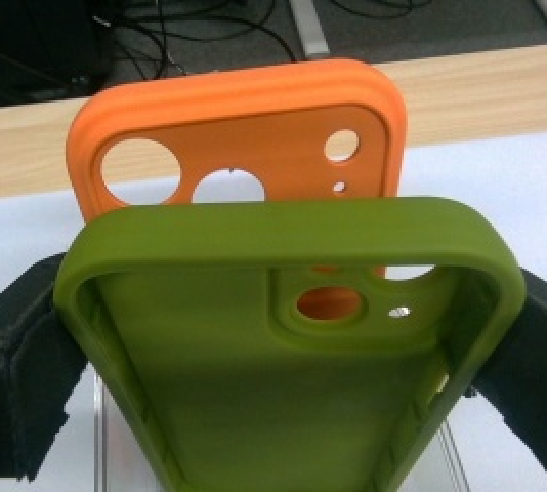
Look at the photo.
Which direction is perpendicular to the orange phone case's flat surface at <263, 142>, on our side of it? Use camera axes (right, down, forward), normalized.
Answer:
x=0.13, y=0.61, z=-0.78
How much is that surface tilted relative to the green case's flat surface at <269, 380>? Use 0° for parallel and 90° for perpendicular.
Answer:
5 degrees
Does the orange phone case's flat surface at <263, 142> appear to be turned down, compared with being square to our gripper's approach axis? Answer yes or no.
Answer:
yes
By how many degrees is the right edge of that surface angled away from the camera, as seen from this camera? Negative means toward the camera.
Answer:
7
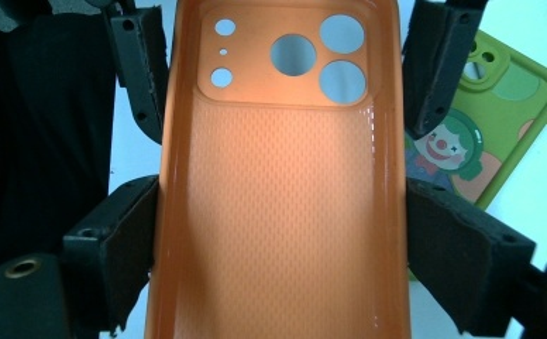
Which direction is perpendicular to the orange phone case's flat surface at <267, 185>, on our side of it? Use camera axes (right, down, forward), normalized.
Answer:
x=0.07, y=-0.22, z=-0.97
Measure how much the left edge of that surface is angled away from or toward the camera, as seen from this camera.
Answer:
3 degrees toward the camera
